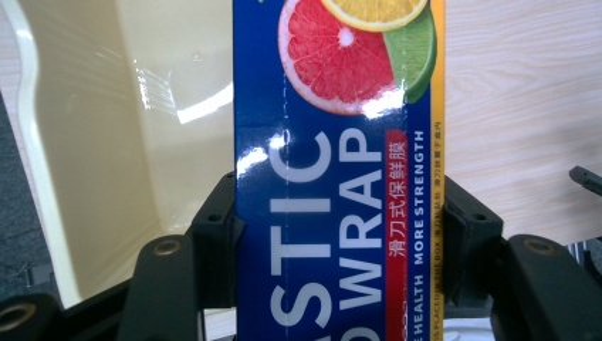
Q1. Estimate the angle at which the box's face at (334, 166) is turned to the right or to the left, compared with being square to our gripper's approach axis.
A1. 1 degree right

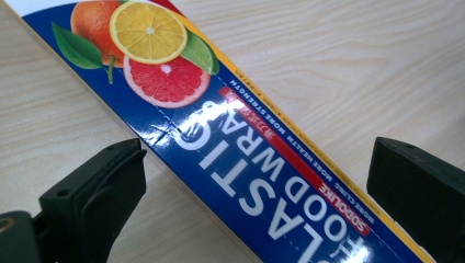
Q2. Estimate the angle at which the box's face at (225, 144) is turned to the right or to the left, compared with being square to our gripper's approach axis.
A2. 16 degrees right

